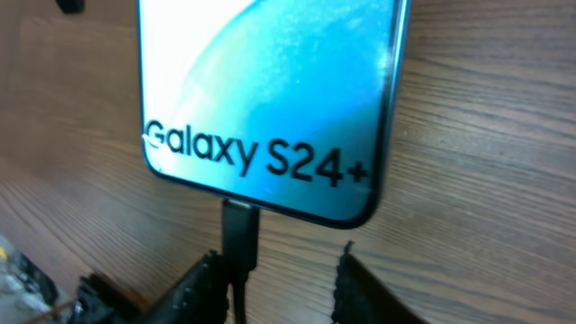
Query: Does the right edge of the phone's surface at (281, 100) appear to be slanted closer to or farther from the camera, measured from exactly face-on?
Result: Closer
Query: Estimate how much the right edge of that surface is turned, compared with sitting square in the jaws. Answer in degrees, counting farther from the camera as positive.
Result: -26
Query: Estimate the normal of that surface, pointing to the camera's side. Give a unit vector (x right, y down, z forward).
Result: (-0.43, 0.18, -0.88)
